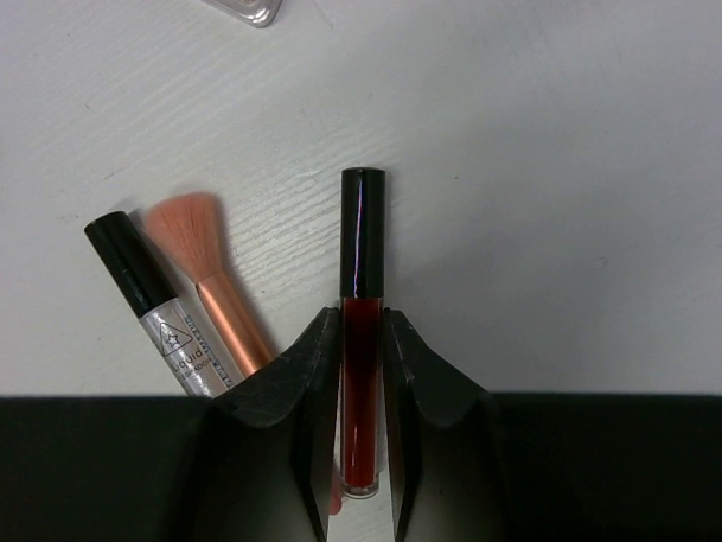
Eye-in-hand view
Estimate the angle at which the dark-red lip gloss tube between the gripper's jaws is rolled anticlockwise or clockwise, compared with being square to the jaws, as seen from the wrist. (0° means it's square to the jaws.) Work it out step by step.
Ends: upper (364, 168); lower (358, 497)
Axis, lower to upper (right, down, forward): (0.02, -0.99, -0.14)
Fingers: (0.01, -0.78, 0.63)
Result: 2° clockwise

